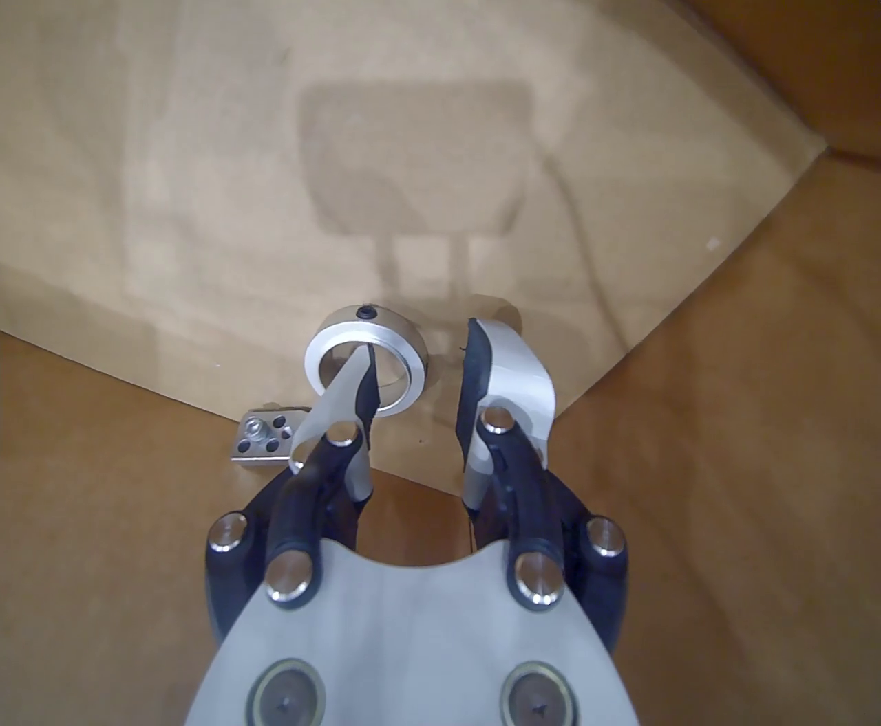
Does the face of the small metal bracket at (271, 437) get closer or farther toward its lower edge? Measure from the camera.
closer
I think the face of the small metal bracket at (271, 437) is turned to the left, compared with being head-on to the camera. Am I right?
yes
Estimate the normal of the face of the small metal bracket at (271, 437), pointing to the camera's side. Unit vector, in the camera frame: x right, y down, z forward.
x=-0.08, y=-0.49, z=-0.87
